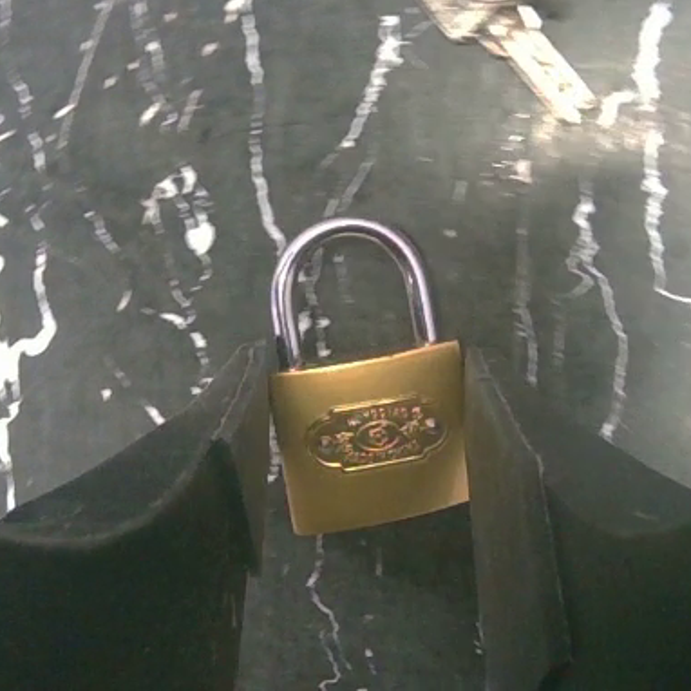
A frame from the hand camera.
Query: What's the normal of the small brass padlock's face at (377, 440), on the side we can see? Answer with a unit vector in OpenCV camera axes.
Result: (-0.13, 0.20, -0.97)
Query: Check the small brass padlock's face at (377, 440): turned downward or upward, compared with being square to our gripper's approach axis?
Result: up
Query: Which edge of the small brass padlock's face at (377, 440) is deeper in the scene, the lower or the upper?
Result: lower
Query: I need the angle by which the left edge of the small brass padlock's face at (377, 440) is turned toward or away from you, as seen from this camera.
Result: away by 5 deg
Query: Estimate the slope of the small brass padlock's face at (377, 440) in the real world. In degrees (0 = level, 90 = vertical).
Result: 10 deg
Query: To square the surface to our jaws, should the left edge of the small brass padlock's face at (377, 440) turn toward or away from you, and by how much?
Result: turn it toward me by 5 deg
